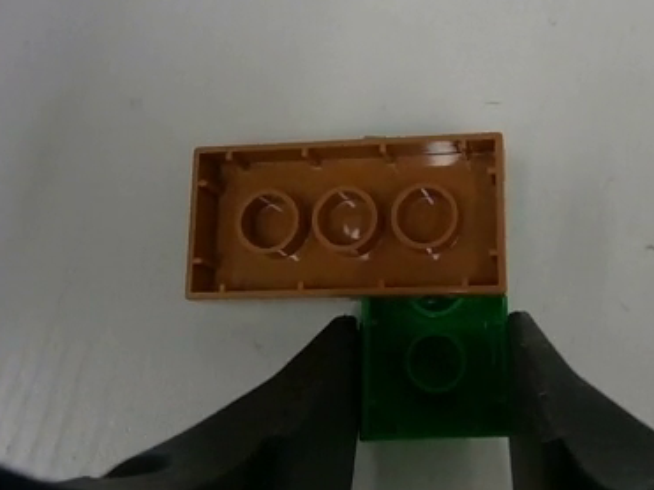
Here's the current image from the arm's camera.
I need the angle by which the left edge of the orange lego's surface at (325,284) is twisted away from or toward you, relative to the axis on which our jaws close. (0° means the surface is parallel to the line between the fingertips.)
5 degrees toward
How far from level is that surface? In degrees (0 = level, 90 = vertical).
9 degrees
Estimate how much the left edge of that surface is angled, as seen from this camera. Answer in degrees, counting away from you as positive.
6
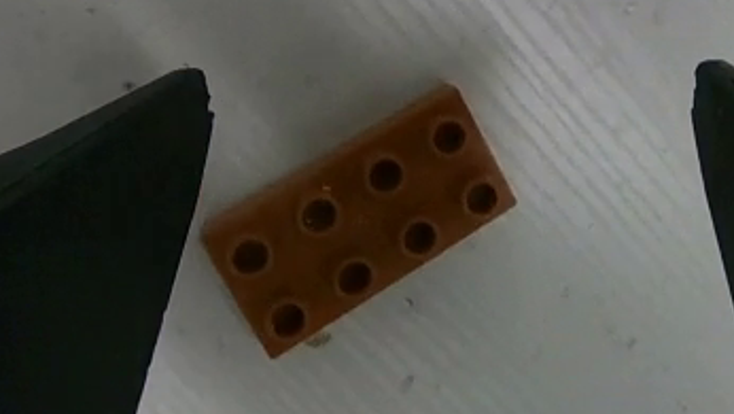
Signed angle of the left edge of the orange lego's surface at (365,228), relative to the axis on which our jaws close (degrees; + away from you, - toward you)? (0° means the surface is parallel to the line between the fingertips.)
-16
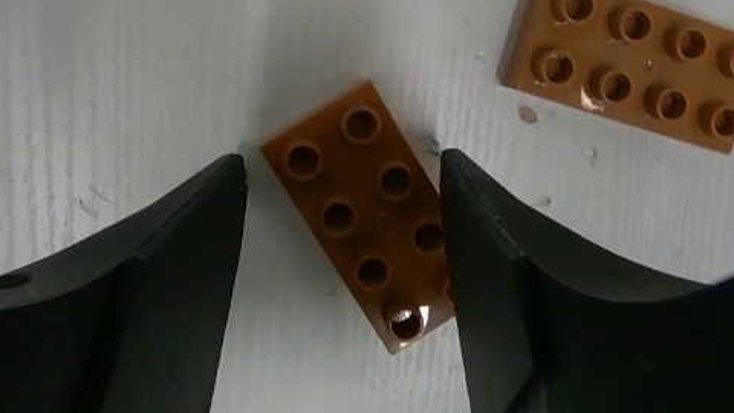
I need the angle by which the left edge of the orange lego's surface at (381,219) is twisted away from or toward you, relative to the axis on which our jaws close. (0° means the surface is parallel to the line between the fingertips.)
4 degrees toward
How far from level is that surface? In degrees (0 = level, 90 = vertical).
3 degrees
